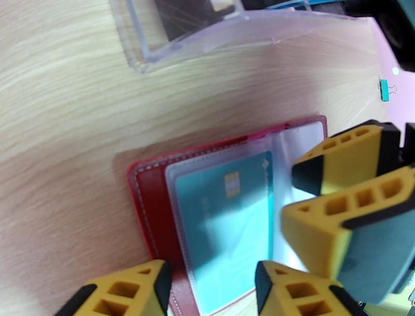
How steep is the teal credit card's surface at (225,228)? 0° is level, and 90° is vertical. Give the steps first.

Normal (right, down, forward): (0.51, 0.10, -0.86)
Up: (0.56, 0.10, -0.82)
Result: 3°

